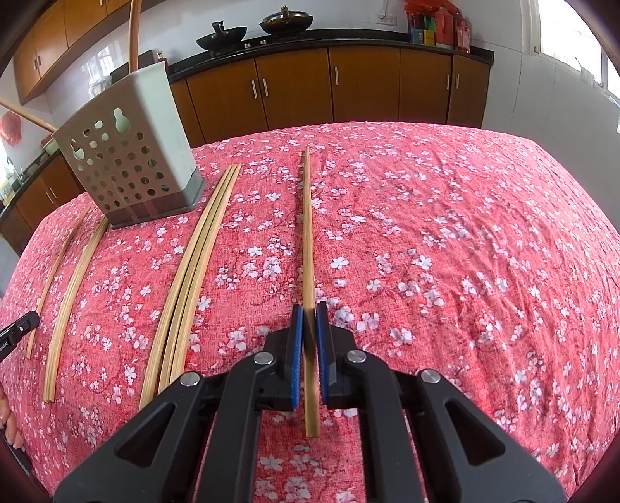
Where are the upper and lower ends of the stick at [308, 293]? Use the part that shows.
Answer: [305, 147] and [312, 437]
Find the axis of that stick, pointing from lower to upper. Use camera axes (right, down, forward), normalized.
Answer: x=-0.02, y=-0.75, z=0.66
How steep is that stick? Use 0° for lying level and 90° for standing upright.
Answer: 1 degree
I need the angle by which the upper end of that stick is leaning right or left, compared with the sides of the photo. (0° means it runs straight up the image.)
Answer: Left by 1 degree
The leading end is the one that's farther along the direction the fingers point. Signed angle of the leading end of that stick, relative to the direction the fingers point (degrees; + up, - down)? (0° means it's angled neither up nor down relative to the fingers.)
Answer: 34
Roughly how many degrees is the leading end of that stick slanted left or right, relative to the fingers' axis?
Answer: Left by 1 degree
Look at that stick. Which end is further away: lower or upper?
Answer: Upper
